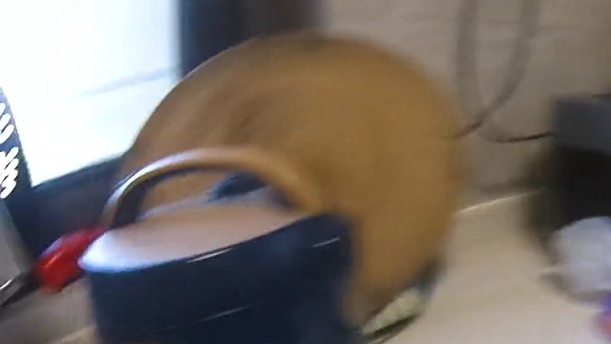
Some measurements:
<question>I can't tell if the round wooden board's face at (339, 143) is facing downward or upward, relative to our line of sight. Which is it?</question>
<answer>Up</answer>
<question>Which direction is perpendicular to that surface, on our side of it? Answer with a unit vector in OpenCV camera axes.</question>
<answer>x=0.03, y=-0.20, z=-0.98</answer>
